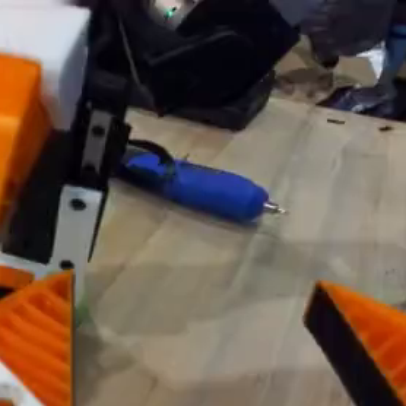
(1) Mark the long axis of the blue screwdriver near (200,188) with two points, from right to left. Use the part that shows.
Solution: (284,214) and (120,163)
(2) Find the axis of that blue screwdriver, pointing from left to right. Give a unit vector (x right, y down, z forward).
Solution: x=0.91, y=0.31, z=-0.26
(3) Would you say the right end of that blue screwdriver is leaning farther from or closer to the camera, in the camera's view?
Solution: Closer to the camera
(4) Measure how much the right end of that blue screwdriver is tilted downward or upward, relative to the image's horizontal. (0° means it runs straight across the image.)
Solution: 17 deg downward
